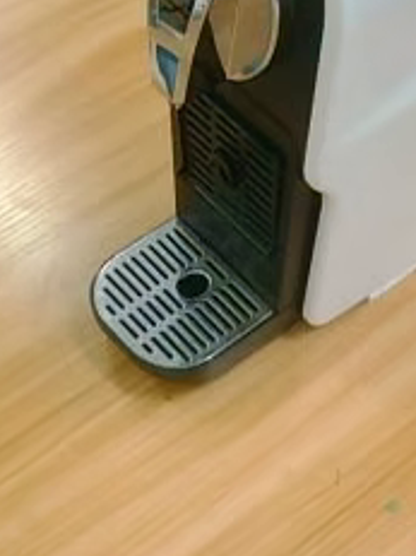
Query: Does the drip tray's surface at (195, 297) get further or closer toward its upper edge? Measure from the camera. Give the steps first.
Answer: Normal (right, down, forward): x=0.02, y=-0.65, z=-0.76
Result: further
